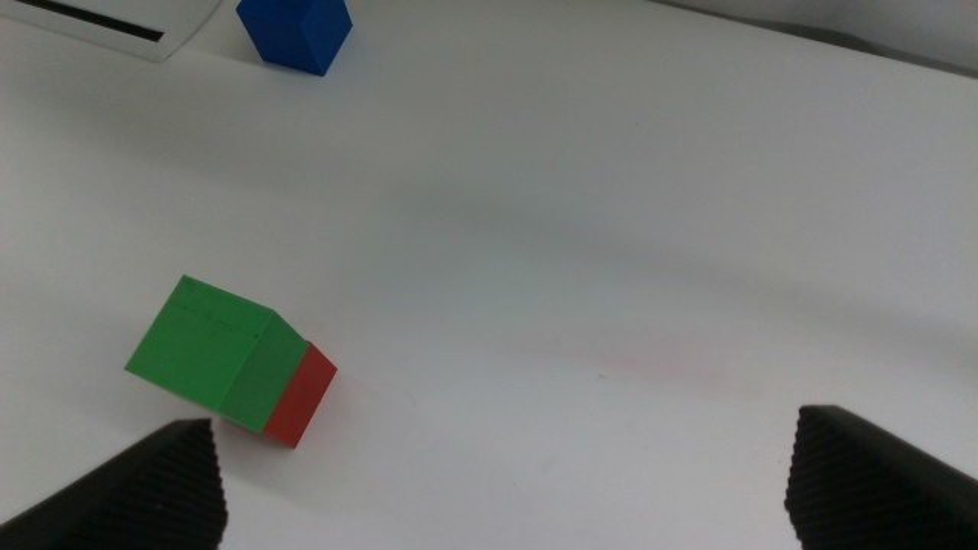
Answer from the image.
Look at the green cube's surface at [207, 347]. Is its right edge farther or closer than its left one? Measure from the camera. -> closer
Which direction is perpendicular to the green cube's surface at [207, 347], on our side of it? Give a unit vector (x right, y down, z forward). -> x=-0.09, y=-0.34, z=-0.94
